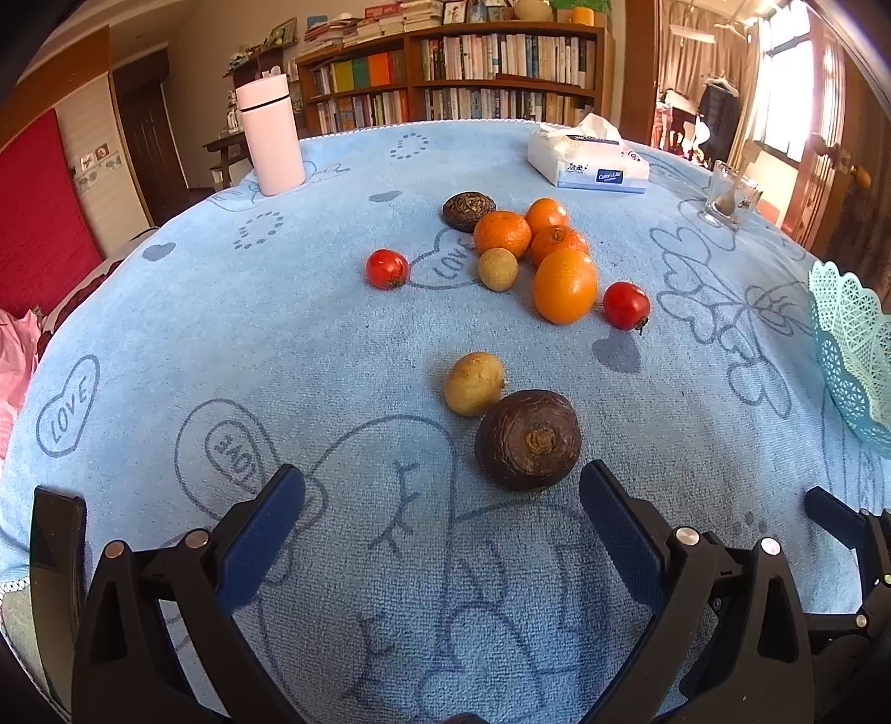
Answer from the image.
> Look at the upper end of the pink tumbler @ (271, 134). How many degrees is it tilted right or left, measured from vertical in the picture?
Left by 13 deg.
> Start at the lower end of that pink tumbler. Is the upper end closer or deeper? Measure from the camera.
Closer.
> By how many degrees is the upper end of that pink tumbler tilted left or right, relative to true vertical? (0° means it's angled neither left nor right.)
0 deg.
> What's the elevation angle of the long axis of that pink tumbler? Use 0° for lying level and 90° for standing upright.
86 deg.
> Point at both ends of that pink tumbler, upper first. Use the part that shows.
(259, 79) and (285, 191)
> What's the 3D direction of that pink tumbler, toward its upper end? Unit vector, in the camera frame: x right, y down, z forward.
(0.01, -0.58, -0.82)
